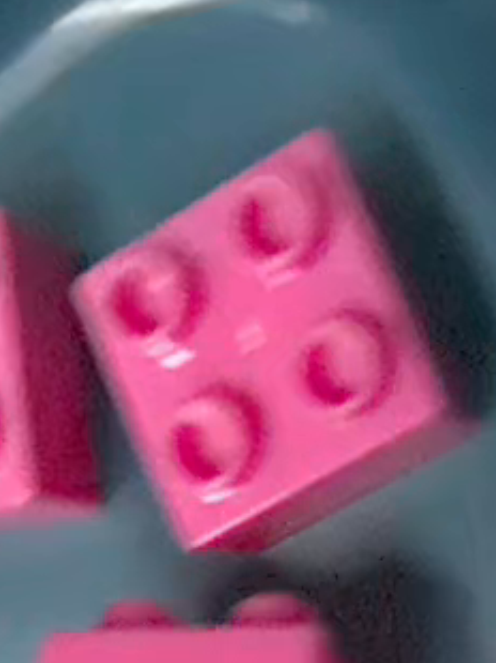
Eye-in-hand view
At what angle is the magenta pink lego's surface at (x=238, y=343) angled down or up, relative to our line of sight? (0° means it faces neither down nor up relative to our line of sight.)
9 degrees up
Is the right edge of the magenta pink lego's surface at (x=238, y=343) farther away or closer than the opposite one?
closer
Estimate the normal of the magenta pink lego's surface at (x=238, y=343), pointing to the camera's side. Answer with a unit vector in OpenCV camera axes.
x=-0.32, y=-0.16, z=-0.94
